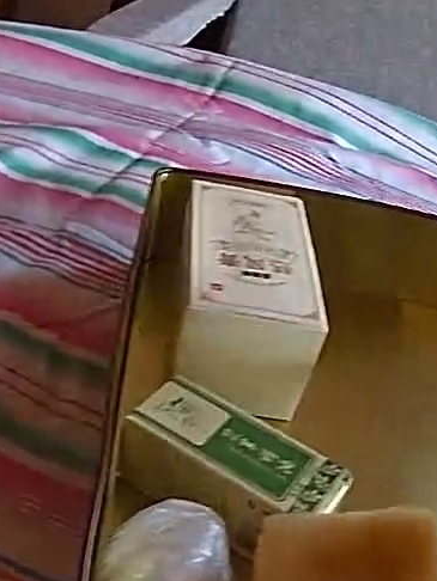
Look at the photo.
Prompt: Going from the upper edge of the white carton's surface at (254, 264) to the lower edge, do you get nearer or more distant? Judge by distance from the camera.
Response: nearer

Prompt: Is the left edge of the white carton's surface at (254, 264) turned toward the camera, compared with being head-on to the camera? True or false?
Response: true

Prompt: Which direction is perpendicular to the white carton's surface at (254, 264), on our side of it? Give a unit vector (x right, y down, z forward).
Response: (0.20, -0.79, -0.58)

